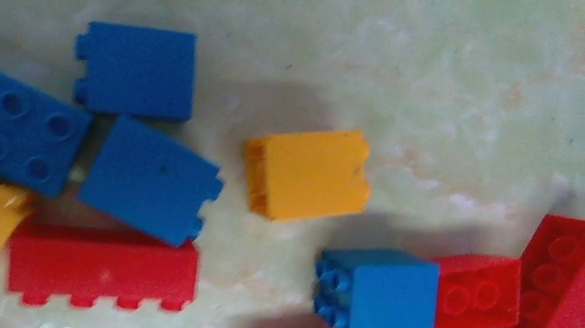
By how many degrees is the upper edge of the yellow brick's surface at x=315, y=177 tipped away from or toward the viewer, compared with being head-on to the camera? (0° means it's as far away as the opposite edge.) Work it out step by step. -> Normal (right, down, forward): [0.34, 0.00, -0.94]
Result: 2 degrees toward the viewer
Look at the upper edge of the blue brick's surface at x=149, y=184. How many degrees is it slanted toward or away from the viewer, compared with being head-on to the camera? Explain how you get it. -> Normal (right, down, forward): [0.35, 0.01, -0.94]
Result: 3 degrees toward the viewer
